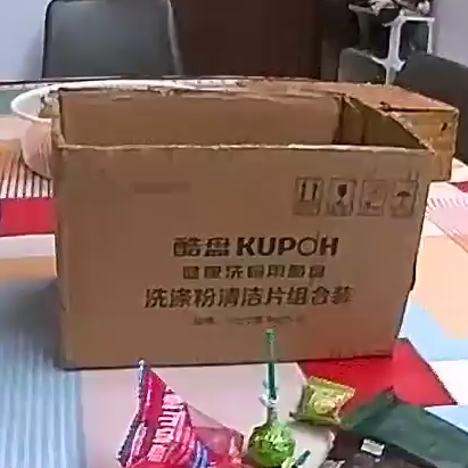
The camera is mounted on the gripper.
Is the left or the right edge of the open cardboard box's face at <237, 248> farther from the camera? right
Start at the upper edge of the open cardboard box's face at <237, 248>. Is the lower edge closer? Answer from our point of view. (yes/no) no
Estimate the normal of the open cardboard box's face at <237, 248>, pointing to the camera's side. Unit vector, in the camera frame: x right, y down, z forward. [0.21, 0.43, -0.88]
